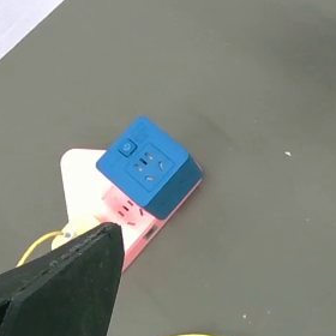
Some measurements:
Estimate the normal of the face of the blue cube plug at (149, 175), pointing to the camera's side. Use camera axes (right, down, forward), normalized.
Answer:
[-0.25, -0.28, -0.93]
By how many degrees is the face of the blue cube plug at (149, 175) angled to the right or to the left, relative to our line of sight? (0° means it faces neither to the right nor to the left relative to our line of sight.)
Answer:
to the left by 17 deg
